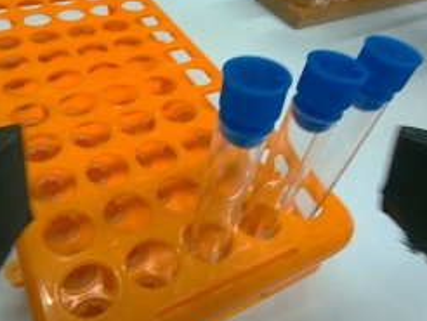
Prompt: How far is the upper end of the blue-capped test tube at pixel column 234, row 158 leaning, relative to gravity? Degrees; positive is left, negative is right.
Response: 1

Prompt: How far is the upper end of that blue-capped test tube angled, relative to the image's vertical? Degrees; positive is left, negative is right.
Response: -16

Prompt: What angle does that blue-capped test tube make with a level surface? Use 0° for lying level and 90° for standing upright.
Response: 88 deg

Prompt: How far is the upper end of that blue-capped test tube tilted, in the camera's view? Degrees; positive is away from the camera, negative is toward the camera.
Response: -53

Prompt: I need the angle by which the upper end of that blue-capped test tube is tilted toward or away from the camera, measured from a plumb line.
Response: 1 deg toward the camera

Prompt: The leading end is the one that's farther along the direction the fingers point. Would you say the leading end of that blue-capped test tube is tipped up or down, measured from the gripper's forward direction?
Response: down

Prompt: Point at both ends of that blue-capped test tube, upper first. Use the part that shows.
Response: column 262, row 57 and column 204, row 260

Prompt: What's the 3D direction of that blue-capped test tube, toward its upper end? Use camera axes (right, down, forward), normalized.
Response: [0.15, -0.64, -0.76]

